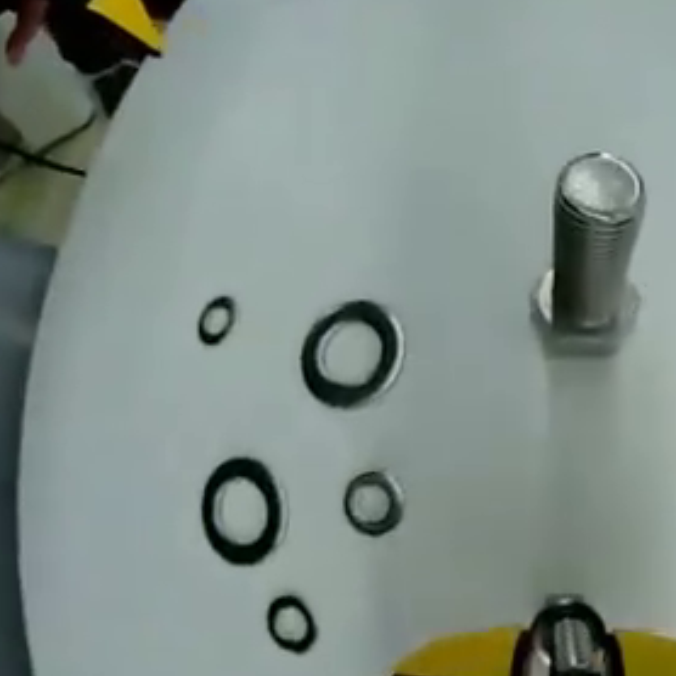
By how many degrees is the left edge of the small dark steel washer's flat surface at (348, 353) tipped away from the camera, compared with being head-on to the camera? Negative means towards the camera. 23
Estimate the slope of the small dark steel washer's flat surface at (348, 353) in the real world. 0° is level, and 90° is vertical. 0°.
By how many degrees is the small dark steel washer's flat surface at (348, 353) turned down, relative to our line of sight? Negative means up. -20
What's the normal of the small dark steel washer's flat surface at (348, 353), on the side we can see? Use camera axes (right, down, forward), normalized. x=-0.38, y=-0.34, z=-0.86
